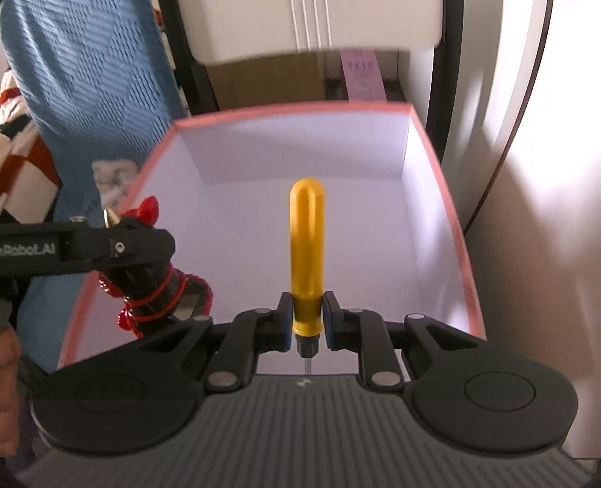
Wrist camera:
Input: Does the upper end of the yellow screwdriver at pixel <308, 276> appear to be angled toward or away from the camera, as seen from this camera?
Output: toward
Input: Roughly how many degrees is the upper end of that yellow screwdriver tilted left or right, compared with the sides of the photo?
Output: 0 degrees
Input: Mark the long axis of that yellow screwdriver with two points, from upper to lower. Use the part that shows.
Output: <308, 178> and <308, 373>
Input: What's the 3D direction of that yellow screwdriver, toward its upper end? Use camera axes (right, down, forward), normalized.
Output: x=-0.01, y=-0.96, z=-0.29
